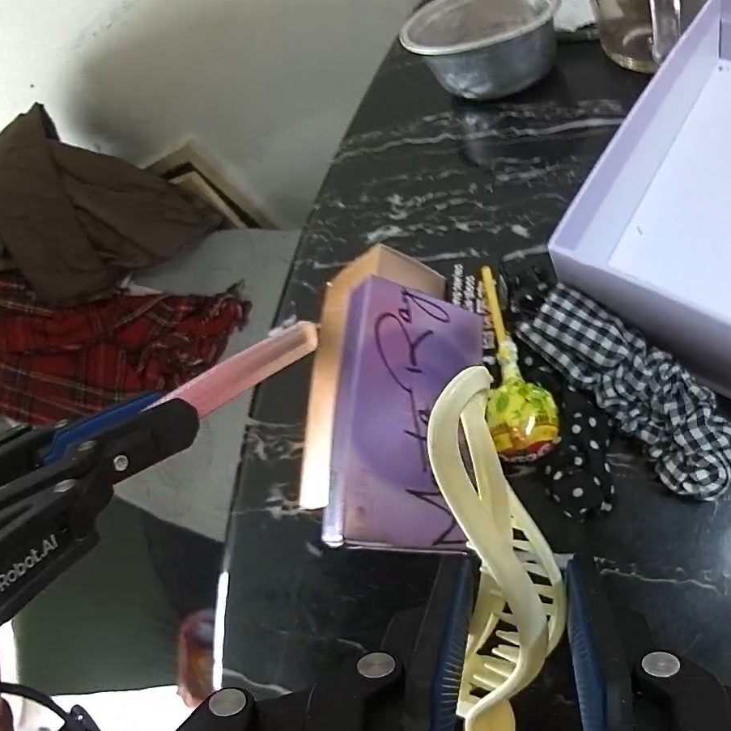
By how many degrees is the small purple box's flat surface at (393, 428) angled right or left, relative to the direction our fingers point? Right by 40 deg.
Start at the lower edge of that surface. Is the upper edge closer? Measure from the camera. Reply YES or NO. NO
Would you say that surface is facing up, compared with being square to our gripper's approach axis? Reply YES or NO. YES
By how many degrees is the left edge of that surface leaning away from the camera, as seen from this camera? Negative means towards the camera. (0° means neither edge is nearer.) -24
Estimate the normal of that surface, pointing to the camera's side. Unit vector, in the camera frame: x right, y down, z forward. [0.35, -0.28, -0.90]
